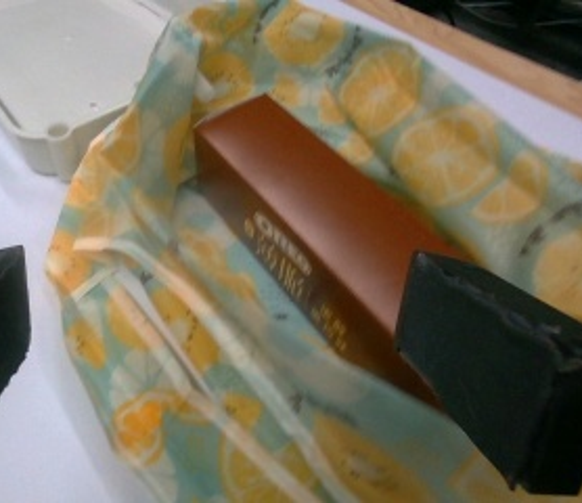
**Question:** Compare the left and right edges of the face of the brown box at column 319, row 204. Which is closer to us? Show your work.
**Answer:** Normal (right, down, forward): (0.10, -0.52, -0.85)
Result: Left.

